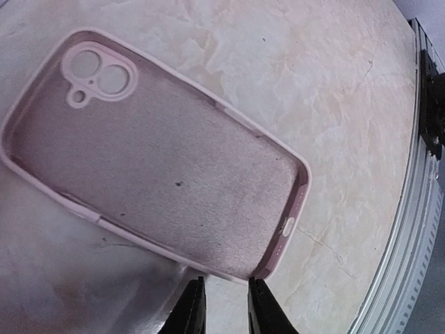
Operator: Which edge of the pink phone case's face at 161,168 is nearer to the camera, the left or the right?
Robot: Left.
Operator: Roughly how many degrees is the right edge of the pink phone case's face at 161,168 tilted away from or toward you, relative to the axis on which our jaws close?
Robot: 23 degrees away.
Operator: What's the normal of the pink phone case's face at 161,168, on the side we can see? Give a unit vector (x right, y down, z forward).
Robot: (0.39, -0.10, -0.92)
